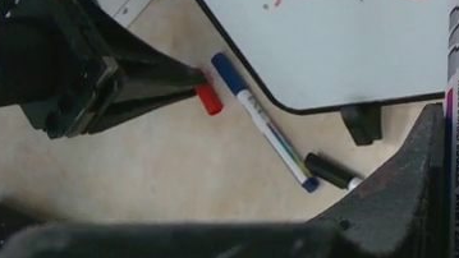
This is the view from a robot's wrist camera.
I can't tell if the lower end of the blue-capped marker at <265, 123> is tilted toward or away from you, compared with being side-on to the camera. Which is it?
toward me
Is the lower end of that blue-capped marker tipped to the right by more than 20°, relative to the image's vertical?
yes
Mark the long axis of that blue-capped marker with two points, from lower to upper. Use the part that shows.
<314, 190> and <215, 54>
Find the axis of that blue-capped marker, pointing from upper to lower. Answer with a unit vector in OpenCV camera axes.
[0.47, 0.72, -0.51]
